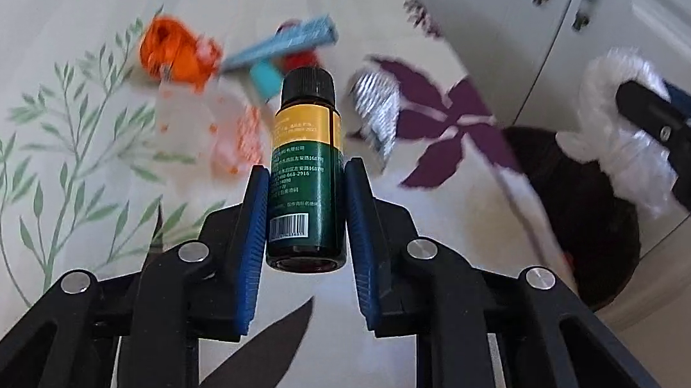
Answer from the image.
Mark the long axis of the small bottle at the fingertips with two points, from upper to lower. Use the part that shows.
(304, 66) and (310, 272)

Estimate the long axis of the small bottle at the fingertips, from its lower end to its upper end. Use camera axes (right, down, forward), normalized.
x=-0.08, y=-0.91, z=0.41

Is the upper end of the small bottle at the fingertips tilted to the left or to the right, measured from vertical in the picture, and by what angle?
2 degrees to the left

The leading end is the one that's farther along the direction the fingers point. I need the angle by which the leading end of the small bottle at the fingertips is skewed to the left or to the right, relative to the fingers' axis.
2 degrees to the left

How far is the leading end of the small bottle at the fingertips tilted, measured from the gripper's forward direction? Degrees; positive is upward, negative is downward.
33

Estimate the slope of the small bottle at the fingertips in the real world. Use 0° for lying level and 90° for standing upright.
8 degrees

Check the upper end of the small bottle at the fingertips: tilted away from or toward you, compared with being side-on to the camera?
away from me

